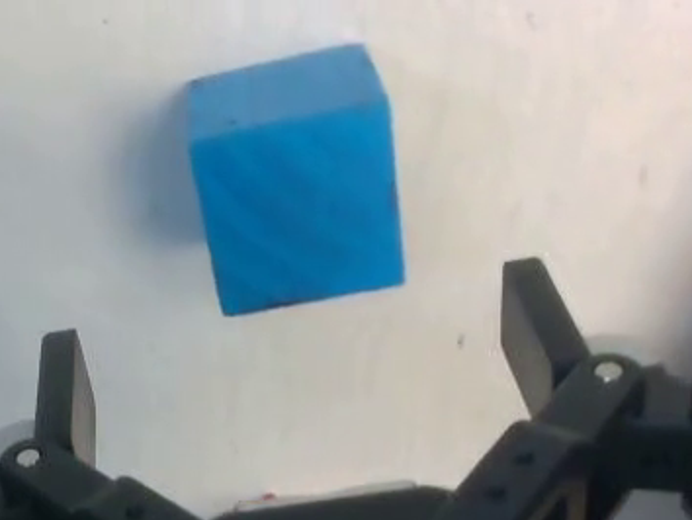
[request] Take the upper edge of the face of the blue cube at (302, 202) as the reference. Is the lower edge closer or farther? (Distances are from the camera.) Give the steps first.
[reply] Normal (right, down, forward): [0.10, 0.40, -0.91]
Result: farther
